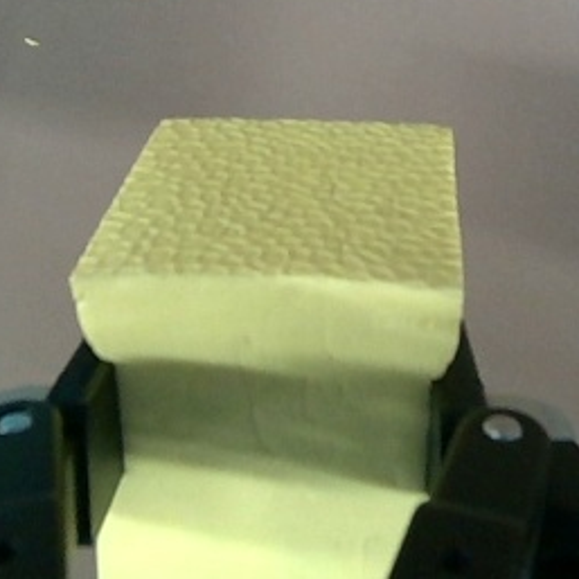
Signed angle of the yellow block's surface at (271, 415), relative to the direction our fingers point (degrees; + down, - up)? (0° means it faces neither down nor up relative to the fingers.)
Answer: 14
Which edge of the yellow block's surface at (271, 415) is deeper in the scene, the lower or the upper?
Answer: Lower
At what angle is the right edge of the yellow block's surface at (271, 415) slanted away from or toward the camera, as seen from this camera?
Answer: 8 deg toward
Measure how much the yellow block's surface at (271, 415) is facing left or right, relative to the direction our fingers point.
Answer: 3 deg left
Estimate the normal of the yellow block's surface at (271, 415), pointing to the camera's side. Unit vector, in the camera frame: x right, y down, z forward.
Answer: (-0.09, 0.57, -0.82)
